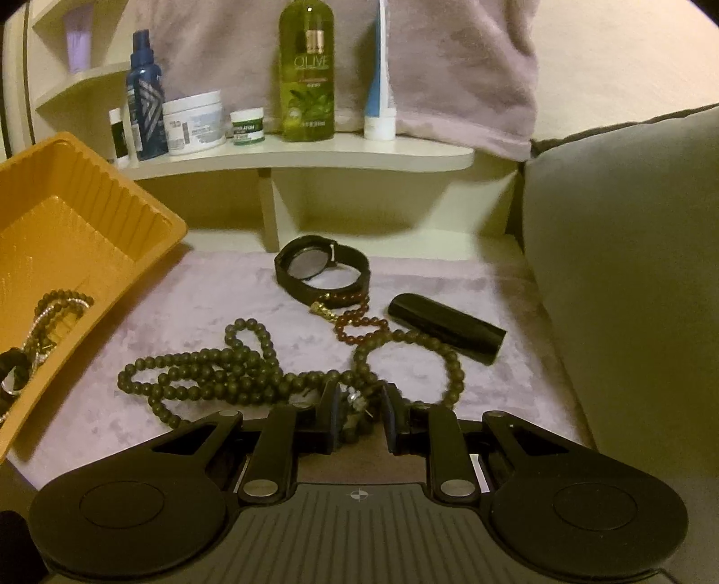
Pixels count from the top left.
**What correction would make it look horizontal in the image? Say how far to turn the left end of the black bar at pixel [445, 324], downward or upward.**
Turn it down by 25°

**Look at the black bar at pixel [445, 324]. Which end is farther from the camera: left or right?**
Left

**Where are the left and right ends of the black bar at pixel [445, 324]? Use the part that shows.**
[391, 299] and [499, 349]

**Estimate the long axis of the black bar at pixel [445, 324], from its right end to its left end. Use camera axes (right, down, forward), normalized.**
x=-0.80, y=-0.37, z=0.48

